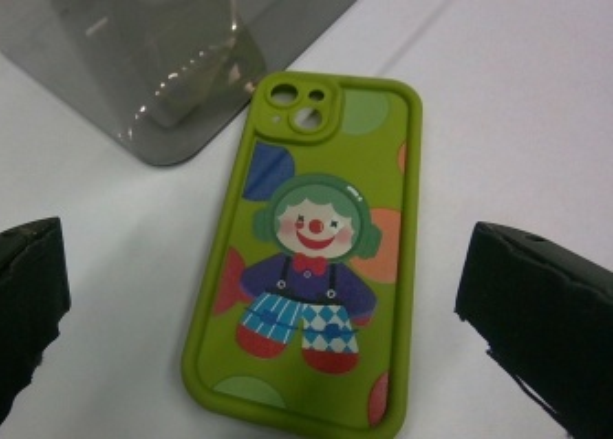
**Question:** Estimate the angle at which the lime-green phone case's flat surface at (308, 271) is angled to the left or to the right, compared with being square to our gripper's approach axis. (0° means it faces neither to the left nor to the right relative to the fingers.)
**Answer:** 9 degrees left

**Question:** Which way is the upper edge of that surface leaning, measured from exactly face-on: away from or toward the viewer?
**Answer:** Away

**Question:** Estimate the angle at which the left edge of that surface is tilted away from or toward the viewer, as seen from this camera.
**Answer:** 4 degrees toward

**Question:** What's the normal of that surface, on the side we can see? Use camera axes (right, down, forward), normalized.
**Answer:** [0.06, -0.43, -0.90]

